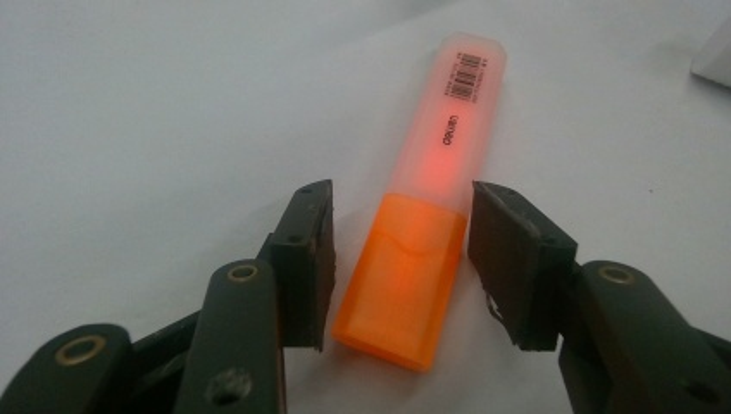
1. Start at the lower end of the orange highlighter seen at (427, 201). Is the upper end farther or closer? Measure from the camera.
Farther.
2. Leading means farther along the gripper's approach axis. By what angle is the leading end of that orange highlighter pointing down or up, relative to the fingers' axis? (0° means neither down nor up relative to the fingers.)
42° up.
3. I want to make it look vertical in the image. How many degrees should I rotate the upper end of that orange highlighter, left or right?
Turn it 18° left.
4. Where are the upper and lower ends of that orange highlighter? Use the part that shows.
(479, 37) and (378, 355)
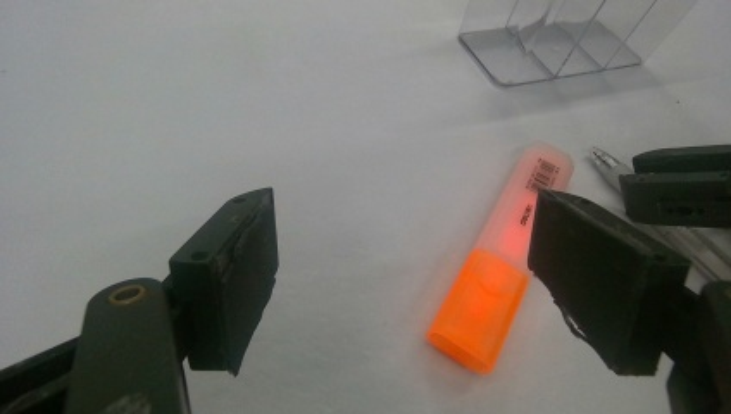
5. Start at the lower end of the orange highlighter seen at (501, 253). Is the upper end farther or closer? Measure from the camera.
Farther.
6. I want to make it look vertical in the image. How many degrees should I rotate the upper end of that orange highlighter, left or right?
Turn it 22° left.
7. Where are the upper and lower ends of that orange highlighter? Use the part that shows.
(545, 143) and (457, 361)
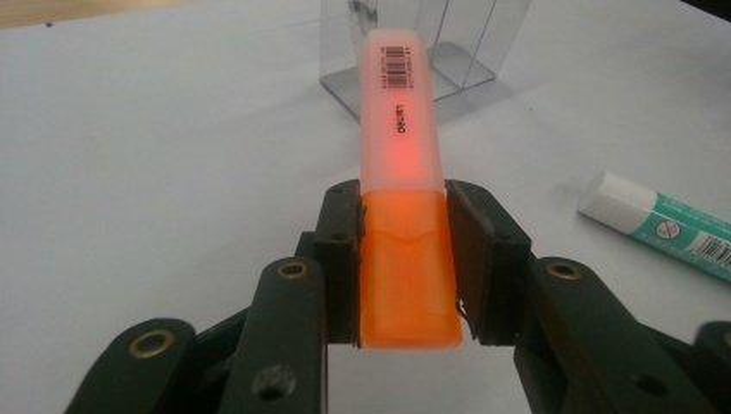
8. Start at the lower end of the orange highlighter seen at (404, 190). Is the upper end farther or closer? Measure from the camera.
Farther.
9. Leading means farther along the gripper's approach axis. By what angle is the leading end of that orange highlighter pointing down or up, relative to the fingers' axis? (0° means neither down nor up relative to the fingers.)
39° up.
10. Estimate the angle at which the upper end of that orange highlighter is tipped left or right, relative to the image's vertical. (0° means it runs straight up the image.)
3° left.
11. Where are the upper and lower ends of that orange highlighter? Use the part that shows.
(397, 27) and (411, 348)
